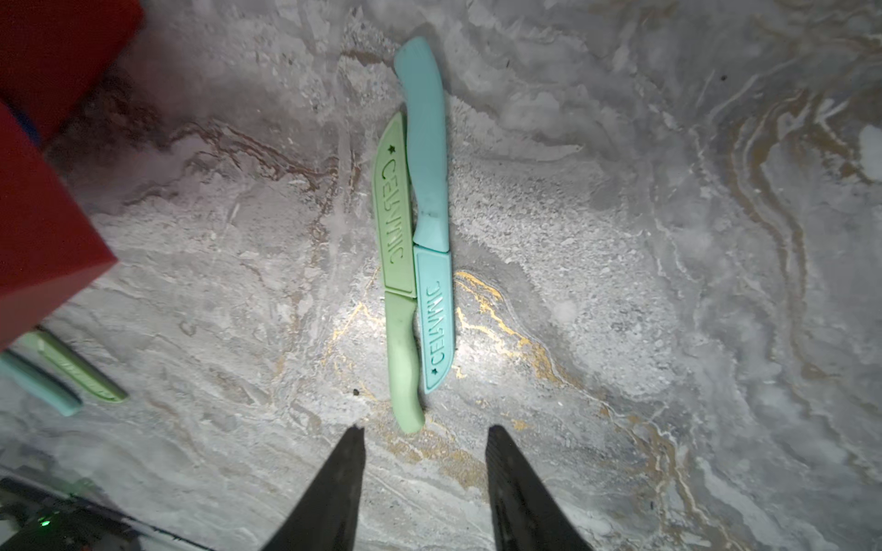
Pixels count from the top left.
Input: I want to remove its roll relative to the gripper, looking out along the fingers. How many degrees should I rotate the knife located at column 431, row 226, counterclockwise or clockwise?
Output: Turn it 4° clockwise.
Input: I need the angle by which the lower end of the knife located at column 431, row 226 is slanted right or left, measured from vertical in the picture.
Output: 3° right.
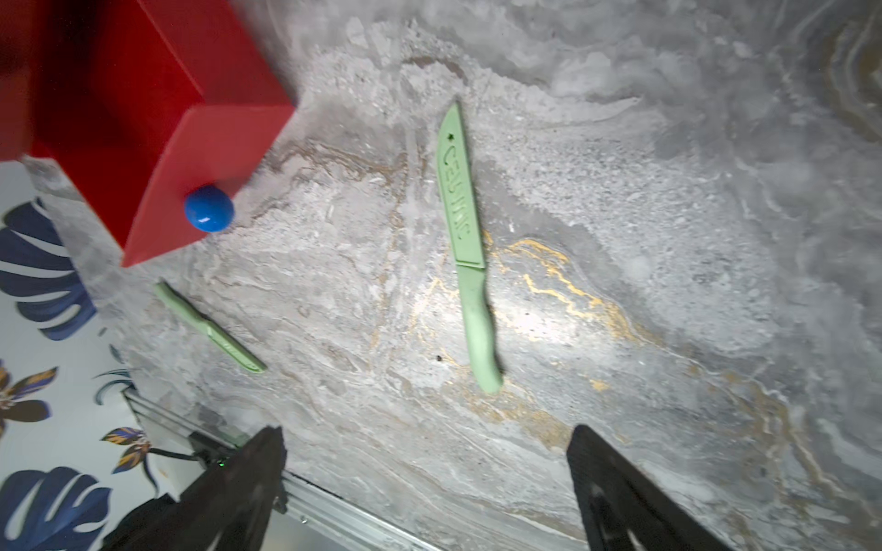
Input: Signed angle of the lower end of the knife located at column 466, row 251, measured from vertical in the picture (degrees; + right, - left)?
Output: 8
